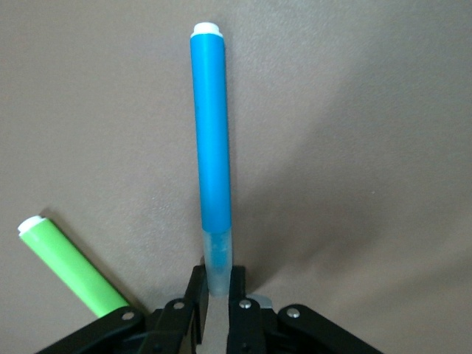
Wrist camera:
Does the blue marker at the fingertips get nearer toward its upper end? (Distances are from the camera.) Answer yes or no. Yes
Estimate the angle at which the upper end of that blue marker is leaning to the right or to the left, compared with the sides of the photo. To the left by 3°
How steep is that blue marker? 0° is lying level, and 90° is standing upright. 2°
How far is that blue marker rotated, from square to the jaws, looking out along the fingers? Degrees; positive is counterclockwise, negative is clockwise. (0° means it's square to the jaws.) 1
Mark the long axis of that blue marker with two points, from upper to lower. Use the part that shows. (207,22) and (219,295)
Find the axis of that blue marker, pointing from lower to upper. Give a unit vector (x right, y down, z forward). (-0.03, -0.98, -0.20)
